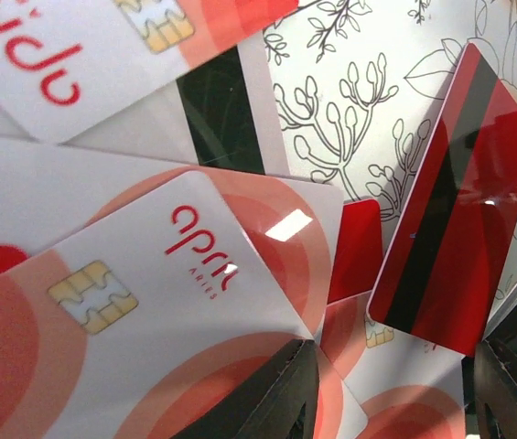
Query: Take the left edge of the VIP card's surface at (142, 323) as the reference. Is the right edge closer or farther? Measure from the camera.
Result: Farther
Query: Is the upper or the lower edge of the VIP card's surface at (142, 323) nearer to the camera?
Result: The upper edge
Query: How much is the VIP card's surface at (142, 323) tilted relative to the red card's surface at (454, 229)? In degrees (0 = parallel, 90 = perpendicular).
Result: 5°
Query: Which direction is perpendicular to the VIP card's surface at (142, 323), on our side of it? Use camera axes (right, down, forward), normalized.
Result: x=0.35, y=0.20, z=-0.91
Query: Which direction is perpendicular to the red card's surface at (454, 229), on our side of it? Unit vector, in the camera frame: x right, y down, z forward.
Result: x=0.29, y=0.14, z=-0.95
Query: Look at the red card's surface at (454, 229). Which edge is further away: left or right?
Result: The right edge
